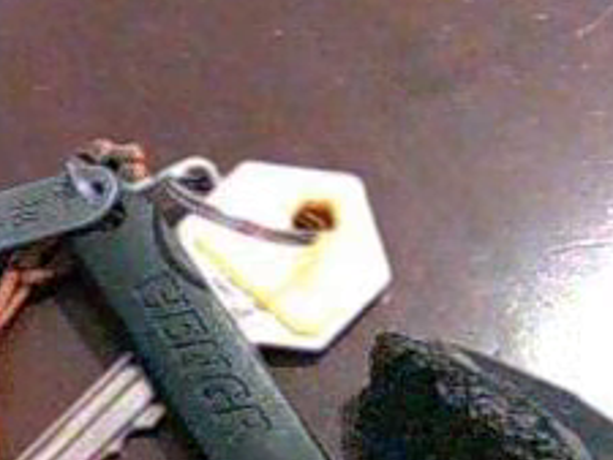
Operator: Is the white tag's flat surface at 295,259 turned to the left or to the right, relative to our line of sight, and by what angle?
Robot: 1 deg right
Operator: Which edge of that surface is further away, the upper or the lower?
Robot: upper
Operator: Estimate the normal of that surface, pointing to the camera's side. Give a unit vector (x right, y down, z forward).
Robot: [0.01, -0.54, -0.84]
